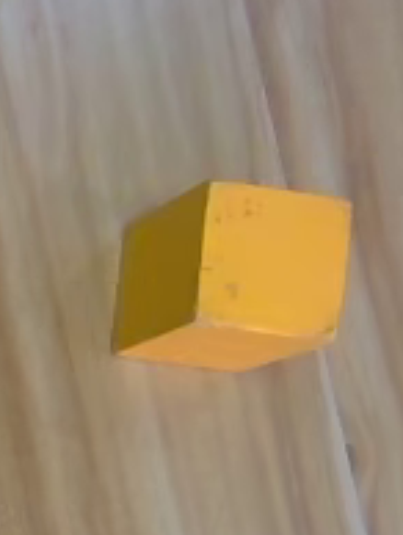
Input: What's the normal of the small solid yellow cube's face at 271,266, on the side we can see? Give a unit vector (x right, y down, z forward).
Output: (0.53, -0.23, -0.81)
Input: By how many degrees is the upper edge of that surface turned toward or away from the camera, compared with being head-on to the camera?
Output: 16 deg away from the camera
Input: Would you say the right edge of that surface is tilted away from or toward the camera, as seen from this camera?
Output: Away from the camera
